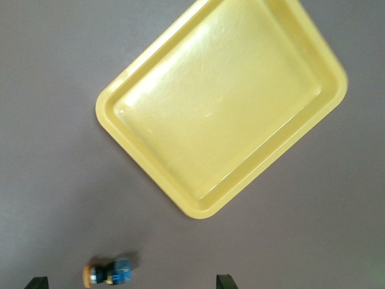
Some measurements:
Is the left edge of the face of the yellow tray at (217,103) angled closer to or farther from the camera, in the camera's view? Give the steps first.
Normal (right, down, forward): (0.23, 0.12, -0.97)
Result: Closer to the camera.
